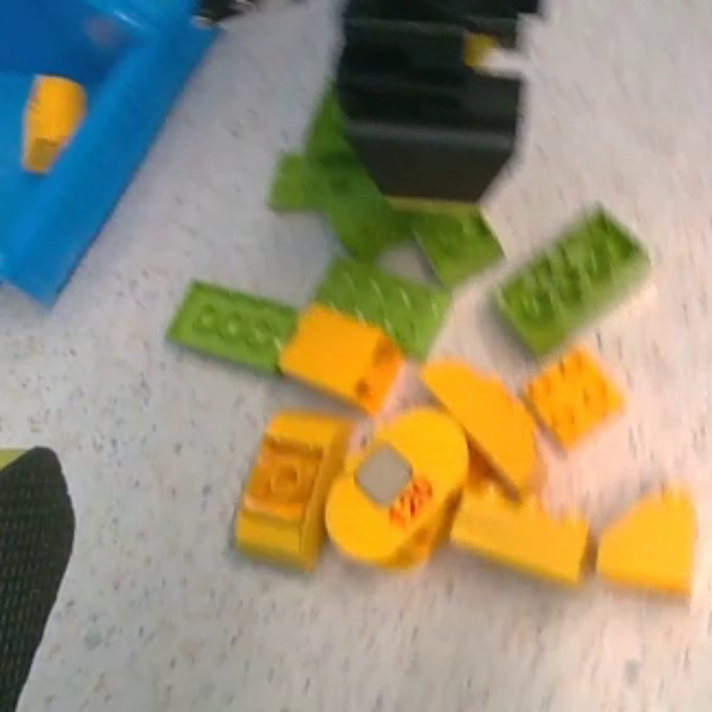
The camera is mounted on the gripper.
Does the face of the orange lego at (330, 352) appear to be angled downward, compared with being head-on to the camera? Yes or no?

no

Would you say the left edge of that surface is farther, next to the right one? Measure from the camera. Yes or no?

yes

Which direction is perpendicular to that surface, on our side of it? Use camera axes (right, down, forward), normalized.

x=-0.35, y=-0.34, z=-0.87

